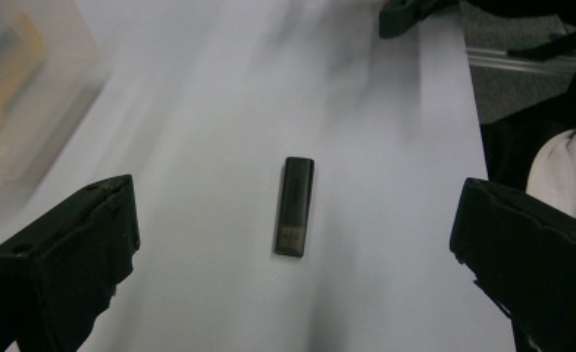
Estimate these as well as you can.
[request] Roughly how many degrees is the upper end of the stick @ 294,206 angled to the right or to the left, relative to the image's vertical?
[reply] 7° to the right.
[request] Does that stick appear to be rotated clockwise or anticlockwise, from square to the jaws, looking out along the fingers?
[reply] Clockwise.
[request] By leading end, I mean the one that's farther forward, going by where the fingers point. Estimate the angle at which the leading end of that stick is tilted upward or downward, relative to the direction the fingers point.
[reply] 45° upward.
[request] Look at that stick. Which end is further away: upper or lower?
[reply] The upper end.
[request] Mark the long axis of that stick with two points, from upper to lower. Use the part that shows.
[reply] 299,157 and 288,255
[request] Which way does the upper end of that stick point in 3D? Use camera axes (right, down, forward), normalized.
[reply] (0.11, -0.88, 0.47)
